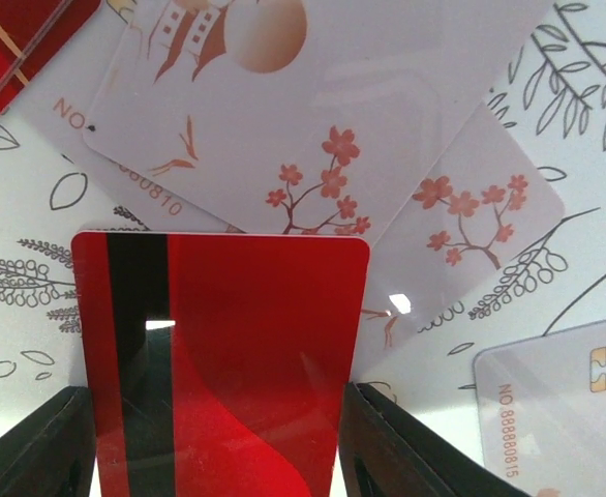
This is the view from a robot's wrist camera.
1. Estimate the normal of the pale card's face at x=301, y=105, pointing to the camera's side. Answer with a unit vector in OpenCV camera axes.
[0.18, 0.35, -0.92]
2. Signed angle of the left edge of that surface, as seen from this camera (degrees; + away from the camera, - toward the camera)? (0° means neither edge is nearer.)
-10
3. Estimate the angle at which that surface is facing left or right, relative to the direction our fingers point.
1 deg right
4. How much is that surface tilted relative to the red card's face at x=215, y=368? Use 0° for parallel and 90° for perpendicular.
0 deg
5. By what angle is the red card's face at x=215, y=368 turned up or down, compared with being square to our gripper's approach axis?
4 deg up
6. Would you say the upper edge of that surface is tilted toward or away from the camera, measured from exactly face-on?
Toward
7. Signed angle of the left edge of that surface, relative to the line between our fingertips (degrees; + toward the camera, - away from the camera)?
1
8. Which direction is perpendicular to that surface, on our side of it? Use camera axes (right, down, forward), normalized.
[0.17, 0.36, -0.92]
